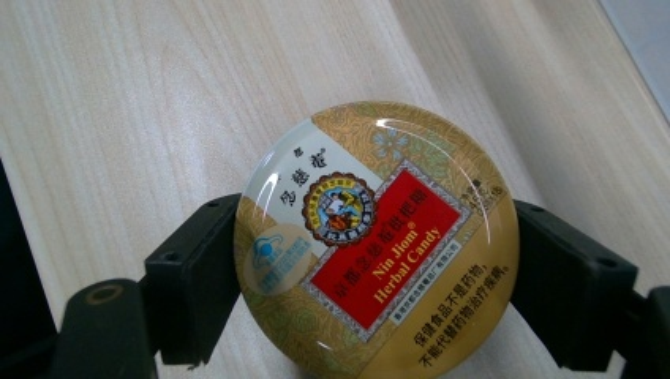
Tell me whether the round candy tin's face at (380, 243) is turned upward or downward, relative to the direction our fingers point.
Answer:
Up
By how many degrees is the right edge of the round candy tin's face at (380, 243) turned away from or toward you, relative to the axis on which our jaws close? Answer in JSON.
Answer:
{"direction": "toward", "degrees": 2}
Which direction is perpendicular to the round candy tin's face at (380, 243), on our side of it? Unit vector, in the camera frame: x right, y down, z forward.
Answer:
[-0.02, -0.10, -1.00]
